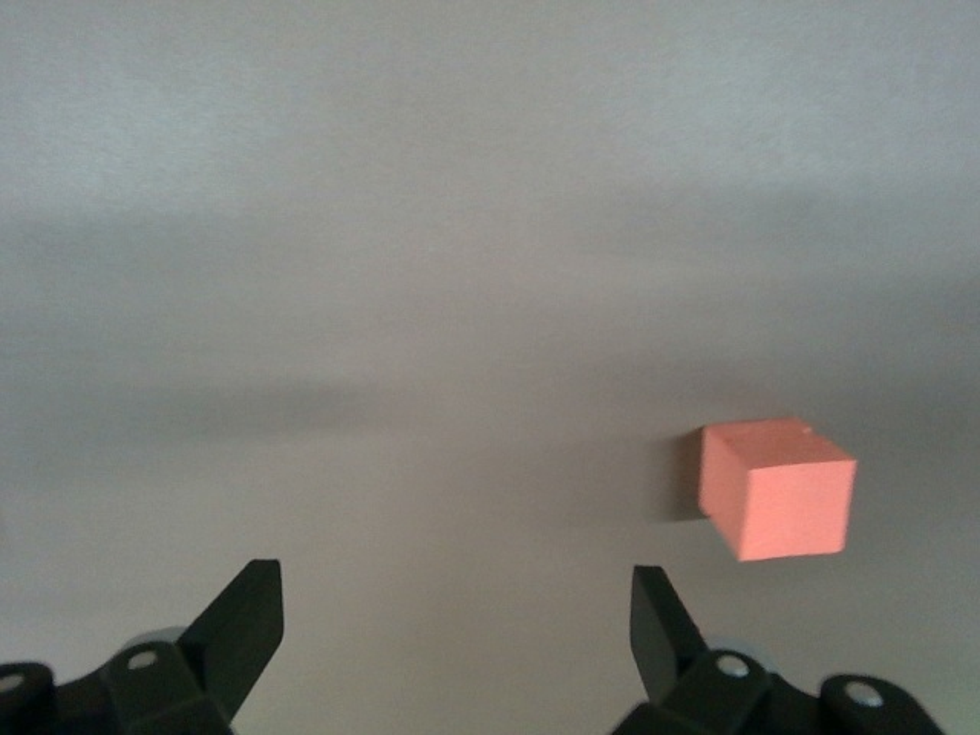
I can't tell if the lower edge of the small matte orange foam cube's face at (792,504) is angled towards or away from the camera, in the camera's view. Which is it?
away
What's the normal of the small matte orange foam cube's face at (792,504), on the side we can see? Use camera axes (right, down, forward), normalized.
(0.03, 0.27, -0.96)
